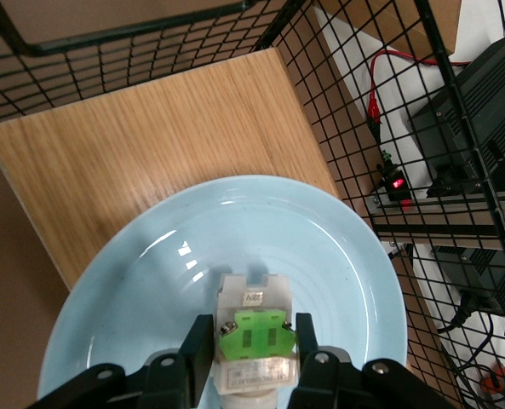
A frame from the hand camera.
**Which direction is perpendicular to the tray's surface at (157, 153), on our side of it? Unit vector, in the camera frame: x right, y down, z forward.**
(0.32, -0.05, -0.95)

